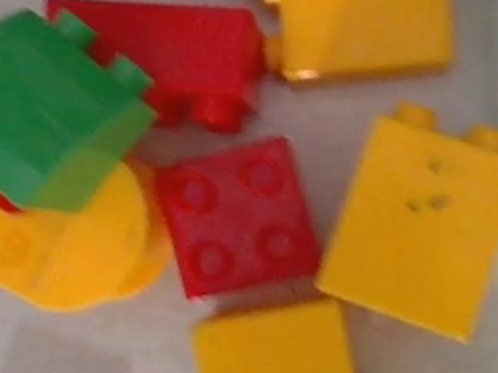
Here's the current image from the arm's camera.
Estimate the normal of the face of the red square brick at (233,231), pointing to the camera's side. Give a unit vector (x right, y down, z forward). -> [-0.12, -0.04, -0.99]
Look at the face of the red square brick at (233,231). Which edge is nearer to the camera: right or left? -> the right edge
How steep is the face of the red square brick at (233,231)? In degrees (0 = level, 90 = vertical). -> 1°
